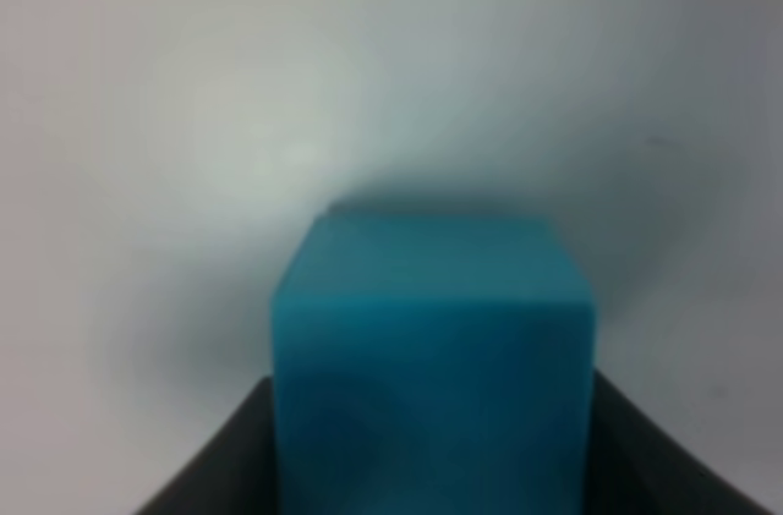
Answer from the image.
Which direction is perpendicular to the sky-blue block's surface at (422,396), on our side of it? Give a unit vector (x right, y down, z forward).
x=0.02, y=0.23, z=-0.97
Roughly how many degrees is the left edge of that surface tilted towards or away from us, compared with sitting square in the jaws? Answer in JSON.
{"direction": "none", "degrees": 0}
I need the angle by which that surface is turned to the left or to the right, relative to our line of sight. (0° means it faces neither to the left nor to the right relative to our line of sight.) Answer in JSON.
{"direction": "right", "degrees": 4}
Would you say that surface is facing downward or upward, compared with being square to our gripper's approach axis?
up
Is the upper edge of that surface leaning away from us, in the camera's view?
no
